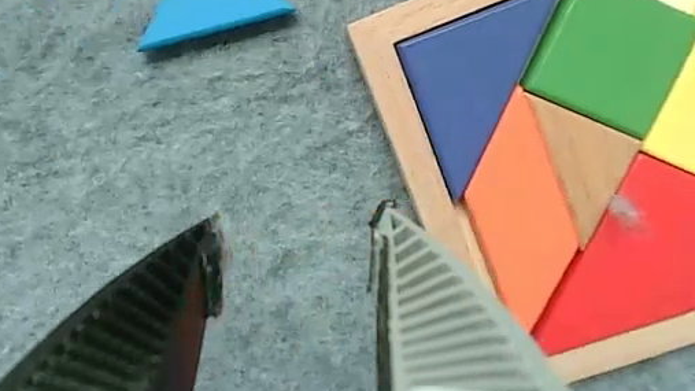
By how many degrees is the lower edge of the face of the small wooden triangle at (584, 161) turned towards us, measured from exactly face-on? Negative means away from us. -10
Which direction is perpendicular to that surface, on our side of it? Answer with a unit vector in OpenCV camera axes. (0.06, 0.22, -0.97)
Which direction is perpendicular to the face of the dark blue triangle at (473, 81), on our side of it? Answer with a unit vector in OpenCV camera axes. (0.06, 0.20, -0.98)
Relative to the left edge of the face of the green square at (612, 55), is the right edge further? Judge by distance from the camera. Yes.
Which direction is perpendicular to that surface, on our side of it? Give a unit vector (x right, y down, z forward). (0.08, 0.20, -0.98)
